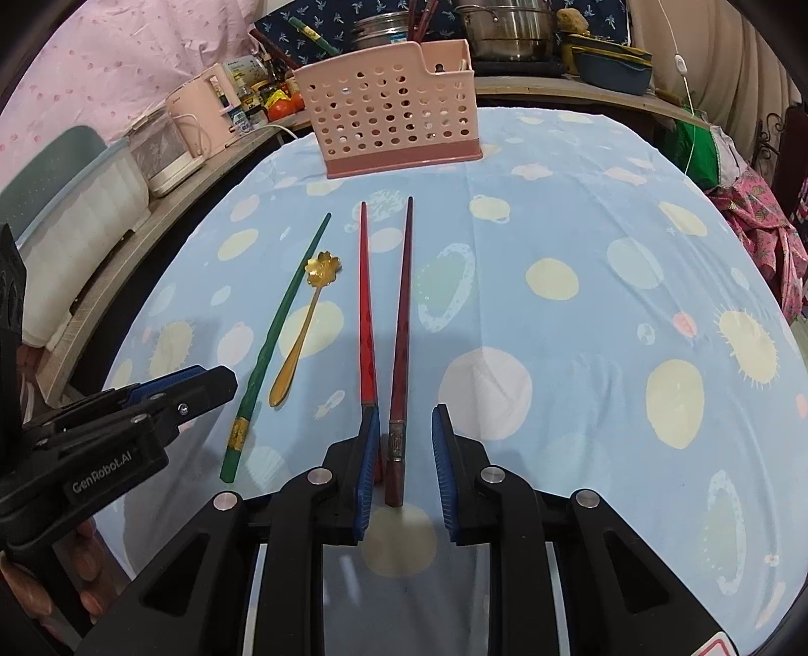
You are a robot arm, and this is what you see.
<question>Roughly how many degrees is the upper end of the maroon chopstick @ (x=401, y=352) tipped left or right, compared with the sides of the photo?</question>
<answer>3° right</answer>
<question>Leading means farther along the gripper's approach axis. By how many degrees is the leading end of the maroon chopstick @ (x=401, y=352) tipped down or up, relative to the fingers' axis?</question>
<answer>39° up</answer>
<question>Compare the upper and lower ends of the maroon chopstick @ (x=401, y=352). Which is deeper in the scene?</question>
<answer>upper</answer>
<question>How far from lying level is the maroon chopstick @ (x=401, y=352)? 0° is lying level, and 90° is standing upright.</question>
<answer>1°</answer>
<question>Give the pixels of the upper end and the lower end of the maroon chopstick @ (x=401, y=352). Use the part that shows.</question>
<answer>(x=411, y=197) and (x=392, y=507)</answer>
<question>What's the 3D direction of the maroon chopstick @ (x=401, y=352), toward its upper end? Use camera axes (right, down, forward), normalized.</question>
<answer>[0.05, -0.79, 0.62]</answer>
